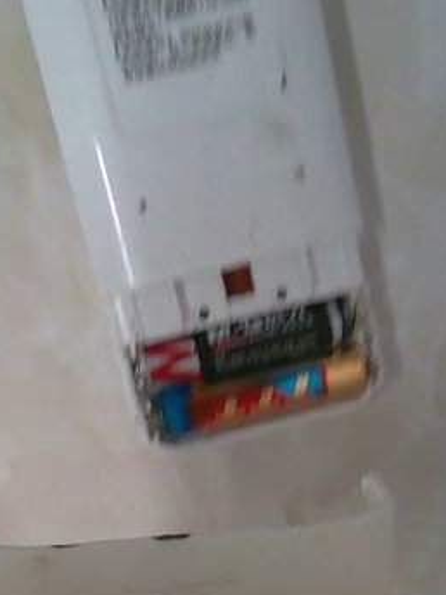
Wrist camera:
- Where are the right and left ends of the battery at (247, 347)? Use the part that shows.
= (351, 323) and (147, 371)
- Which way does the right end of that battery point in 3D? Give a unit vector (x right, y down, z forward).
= (0.97, -0.21, 0.15)
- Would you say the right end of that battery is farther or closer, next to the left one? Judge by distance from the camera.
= Farther.
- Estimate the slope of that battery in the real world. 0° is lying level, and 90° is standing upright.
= 0 degrees.
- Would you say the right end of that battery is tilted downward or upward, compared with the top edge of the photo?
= Upward.
